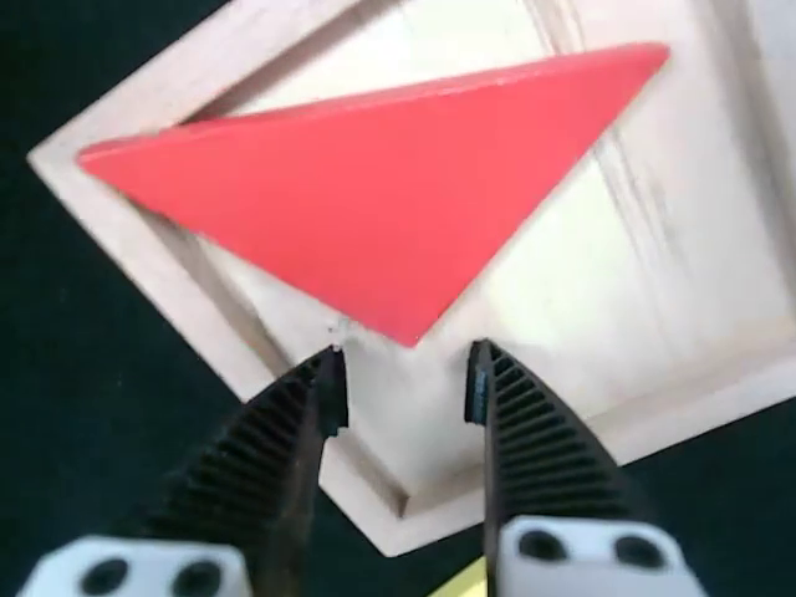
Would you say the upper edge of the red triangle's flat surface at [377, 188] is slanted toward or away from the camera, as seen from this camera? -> toward
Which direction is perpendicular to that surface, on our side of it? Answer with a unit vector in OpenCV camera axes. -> x=0.02, y=0.50, z=-0.87
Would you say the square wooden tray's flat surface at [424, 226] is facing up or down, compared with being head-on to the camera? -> down
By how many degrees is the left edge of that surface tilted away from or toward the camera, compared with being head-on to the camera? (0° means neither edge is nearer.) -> 4 degrees toward
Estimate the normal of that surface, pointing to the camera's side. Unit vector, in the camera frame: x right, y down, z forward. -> x=0.03, y=0.50, z=-0.86
